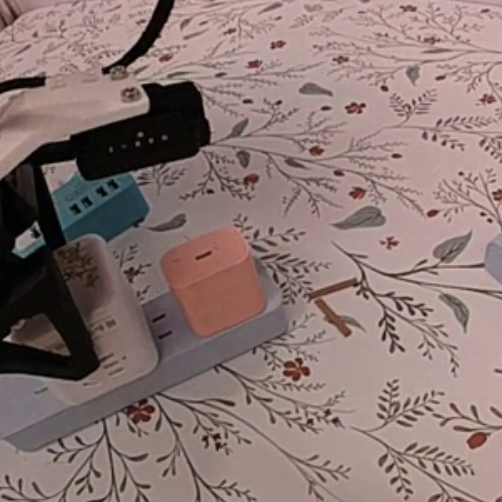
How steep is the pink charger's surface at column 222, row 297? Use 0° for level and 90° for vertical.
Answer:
84°
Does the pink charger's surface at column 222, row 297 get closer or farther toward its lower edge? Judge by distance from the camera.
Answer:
farther
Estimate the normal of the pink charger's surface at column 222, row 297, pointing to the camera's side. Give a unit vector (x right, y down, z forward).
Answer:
[0.35, 0.55, -0.75]
